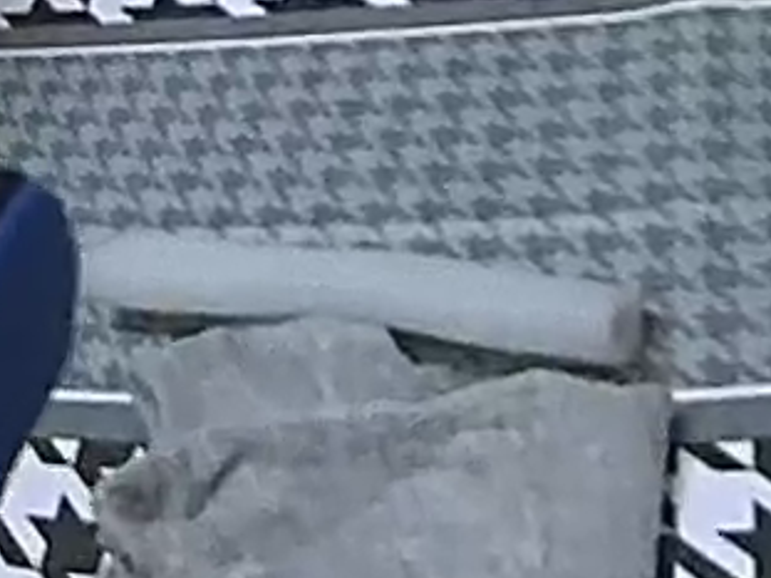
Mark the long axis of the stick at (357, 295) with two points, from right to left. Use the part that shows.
(646, 323) and (71, 252)

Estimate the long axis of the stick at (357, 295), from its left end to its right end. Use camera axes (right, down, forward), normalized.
x=0.89, y=0.09, z=-0.44

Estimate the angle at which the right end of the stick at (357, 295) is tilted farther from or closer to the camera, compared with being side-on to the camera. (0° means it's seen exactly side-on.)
28° closer

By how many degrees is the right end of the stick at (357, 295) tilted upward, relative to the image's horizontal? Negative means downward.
-7

